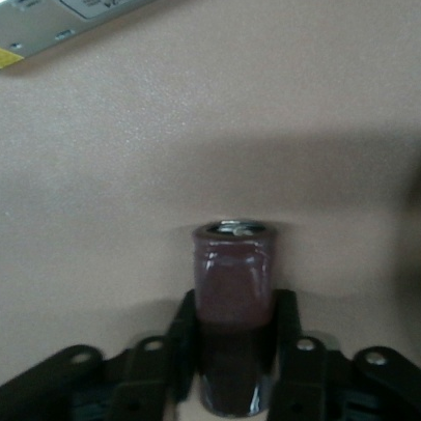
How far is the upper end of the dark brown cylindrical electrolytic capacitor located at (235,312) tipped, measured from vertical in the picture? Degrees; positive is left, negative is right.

2

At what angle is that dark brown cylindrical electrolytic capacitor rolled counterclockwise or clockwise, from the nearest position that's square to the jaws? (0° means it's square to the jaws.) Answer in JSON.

{"direction": "none", "degrees": 0}

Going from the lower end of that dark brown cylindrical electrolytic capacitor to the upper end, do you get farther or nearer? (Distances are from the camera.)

nearer

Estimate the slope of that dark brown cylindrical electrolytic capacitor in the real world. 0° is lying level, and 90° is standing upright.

1°

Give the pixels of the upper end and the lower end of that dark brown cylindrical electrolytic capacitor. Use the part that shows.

(233,221) and (238,416)

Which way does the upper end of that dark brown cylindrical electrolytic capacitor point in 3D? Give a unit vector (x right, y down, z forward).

[-0.04, -0.98, -0.17]

